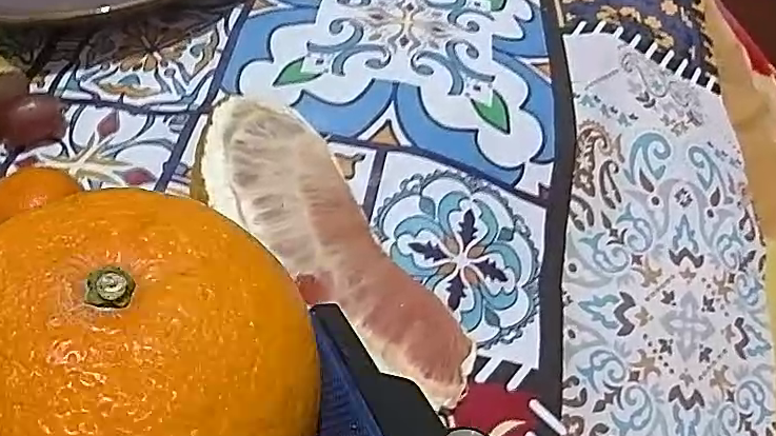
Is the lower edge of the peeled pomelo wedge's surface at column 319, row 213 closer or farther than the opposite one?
Closer
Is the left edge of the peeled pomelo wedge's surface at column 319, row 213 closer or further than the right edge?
Closer
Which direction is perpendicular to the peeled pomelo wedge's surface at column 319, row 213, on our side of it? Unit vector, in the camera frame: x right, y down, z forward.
(0.51, -0.67, -0.54)
